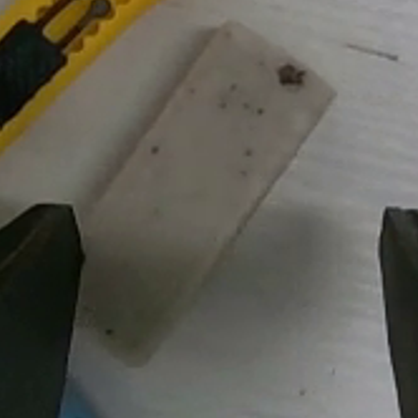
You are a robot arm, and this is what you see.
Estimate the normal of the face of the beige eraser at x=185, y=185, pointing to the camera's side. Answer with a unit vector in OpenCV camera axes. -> x=0.01, y=0.13, z=-0.99
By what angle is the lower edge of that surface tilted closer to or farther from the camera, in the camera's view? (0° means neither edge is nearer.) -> 6 degrees farther from the camera
